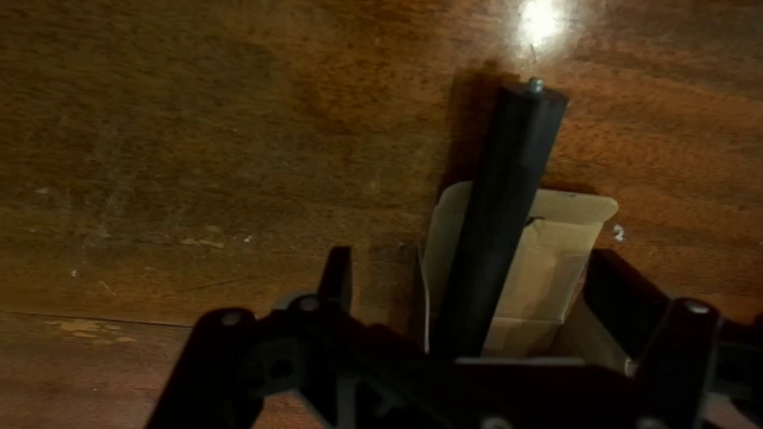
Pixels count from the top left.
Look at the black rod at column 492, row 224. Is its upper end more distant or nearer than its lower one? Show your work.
Ends: upper column 534, row 78; lower column 451, row 365
Axis, lower to upper (right, down, forward): [0.12, -0.87, -0.48]
Result: Nearer
